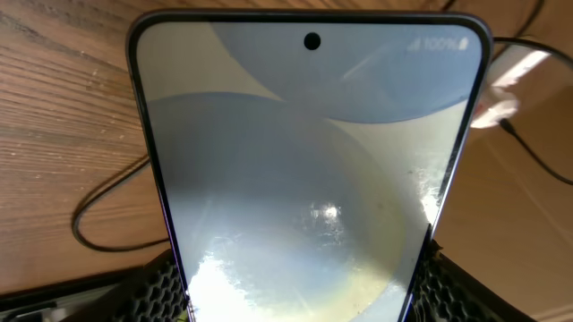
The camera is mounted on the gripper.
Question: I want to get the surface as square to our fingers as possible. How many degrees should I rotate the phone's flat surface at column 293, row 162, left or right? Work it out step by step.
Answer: Normal (right, down, forward): (0.02, 0.44, -0.90)
Fingers: (0.01, -0.44, 0.90)
Result: turn it 2 deg left

